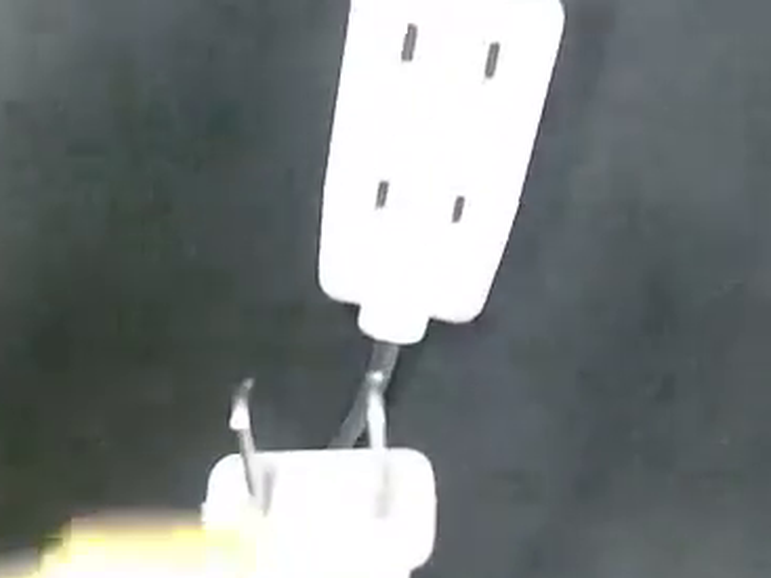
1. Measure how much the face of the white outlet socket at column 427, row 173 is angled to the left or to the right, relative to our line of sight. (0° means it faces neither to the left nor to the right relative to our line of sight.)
2° to the left.
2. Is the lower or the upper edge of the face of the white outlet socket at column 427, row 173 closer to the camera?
The upper edge.
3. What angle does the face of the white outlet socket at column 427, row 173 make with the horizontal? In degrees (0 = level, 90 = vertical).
2°.
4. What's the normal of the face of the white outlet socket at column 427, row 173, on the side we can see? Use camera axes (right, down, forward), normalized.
[-0.07, 0.36, -0.93]
